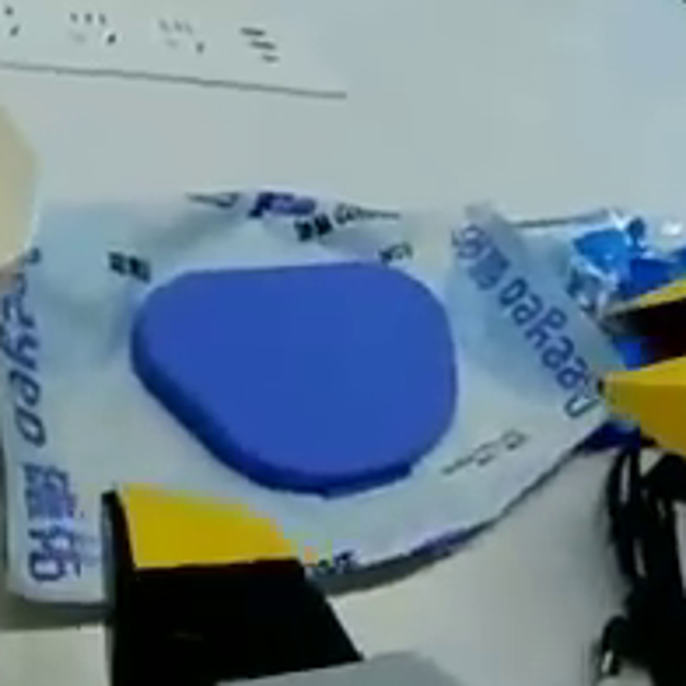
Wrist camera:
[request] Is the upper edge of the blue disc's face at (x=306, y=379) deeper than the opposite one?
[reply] yes
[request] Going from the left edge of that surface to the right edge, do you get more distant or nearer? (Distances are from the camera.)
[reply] more distant
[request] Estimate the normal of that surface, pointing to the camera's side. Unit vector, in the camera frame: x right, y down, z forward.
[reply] x=0.48, y=-0.54, z=-0.68
